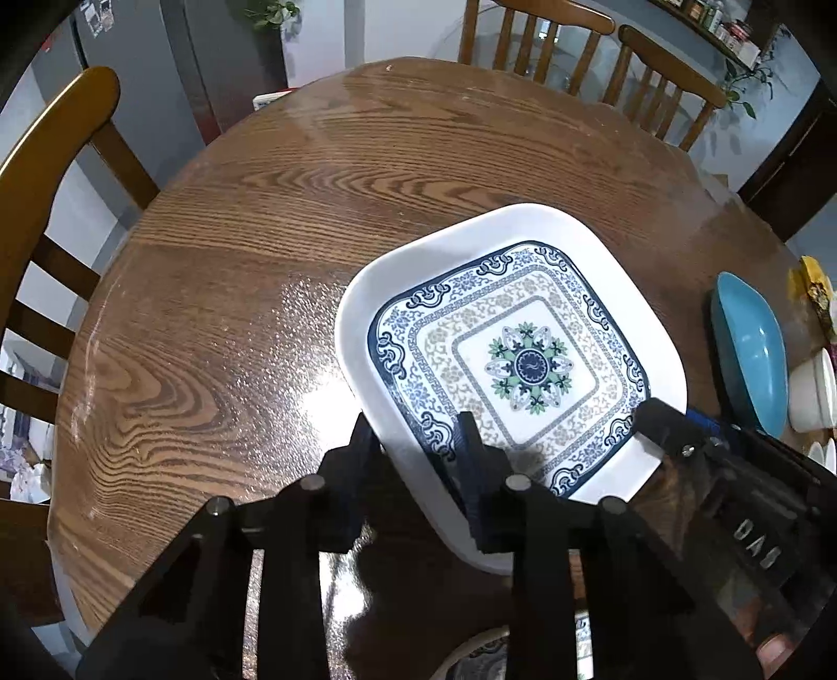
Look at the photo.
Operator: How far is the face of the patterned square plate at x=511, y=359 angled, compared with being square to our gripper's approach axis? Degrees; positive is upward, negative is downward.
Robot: 34
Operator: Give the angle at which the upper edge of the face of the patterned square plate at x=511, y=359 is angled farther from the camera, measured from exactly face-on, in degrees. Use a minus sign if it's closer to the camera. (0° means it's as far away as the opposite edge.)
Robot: 17
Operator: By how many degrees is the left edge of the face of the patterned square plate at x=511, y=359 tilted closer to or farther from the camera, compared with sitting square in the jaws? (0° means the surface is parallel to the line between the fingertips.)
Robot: 3° closer
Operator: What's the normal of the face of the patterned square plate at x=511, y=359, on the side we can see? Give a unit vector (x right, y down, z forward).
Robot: (0.06, -0.33, -0.94)
